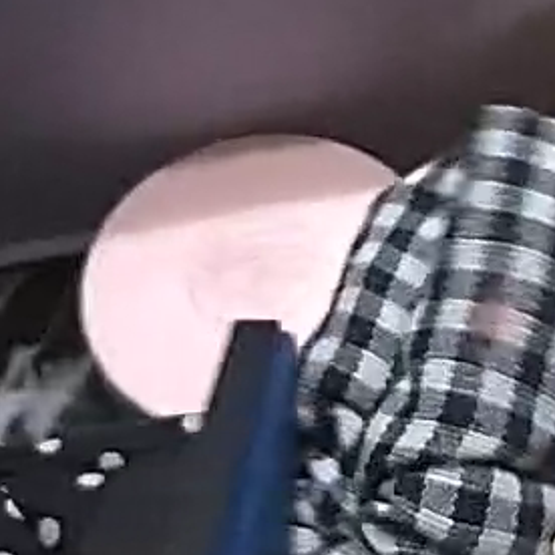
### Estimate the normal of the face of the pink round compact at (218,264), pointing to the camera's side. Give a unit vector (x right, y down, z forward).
x=-0.17, y=-0.55, z=-0.82

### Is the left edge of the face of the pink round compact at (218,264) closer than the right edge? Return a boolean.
false

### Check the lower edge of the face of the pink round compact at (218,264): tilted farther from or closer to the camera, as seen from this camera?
closer to the camera

